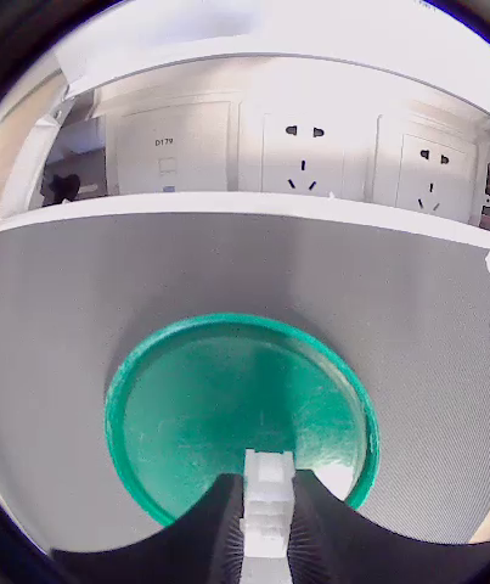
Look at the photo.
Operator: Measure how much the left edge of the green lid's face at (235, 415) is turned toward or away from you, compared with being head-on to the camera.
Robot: away from me by 9 degrees
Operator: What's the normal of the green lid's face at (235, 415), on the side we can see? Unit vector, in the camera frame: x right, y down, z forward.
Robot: x=-0.13, y=-0.08, z=-0.99
